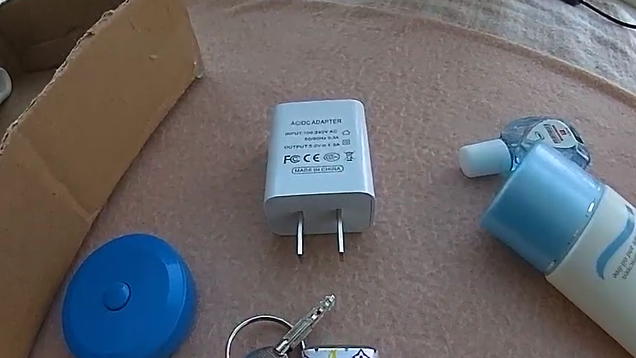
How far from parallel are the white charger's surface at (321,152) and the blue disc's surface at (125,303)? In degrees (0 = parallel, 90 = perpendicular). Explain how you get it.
Normal (right, down, forward): [-0.06, -0.64, -0.77]
Other normal: [-0.03, -0.60, -0.80]
Result: 3°
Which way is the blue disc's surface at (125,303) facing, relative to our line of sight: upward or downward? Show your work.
Normal (right, down, forward): [-0.03, -0.60, -0.80]
Result: up
